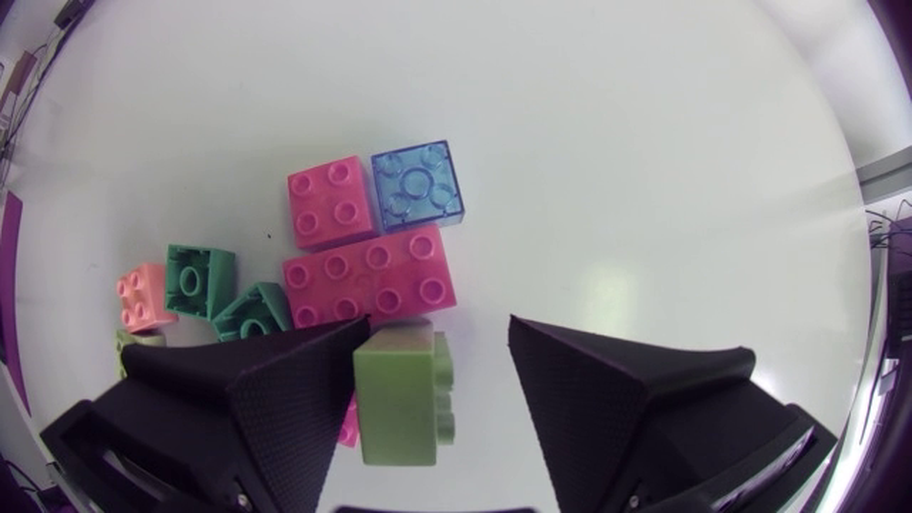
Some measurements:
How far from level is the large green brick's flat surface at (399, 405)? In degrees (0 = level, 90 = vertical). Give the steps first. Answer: Normal (right, down, forward): [0.07, -0.07, -0.99]
Up: [0.06, -0.09, -0.99]
Result: 1 deg
